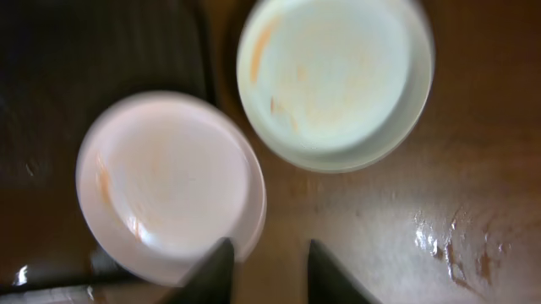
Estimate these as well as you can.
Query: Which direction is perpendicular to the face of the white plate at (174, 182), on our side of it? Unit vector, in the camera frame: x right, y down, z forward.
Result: [0.06, 0.14, -0.99]
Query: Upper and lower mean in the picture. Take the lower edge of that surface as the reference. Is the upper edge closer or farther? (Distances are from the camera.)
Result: closer
